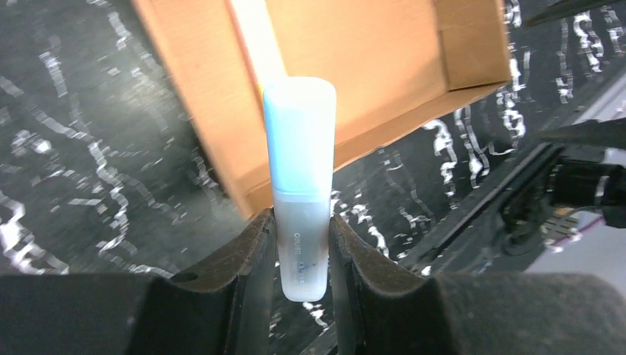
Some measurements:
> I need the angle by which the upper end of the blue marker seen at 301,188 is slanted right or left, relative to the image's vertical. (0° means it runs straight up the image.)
1° left
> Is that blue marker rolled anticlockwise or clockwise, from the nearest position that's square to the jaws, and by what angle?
1° anticlockwise
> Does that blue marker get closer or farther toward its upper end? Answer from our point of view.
Closer
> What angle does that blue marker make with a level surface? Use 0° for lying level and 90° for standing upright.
24°
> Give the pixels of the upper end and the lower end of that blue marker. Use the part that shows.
299,77 and 304,301
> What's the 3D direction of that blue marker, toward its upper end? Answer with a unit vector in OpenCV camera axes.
[0.00, -0.80, -0.59]
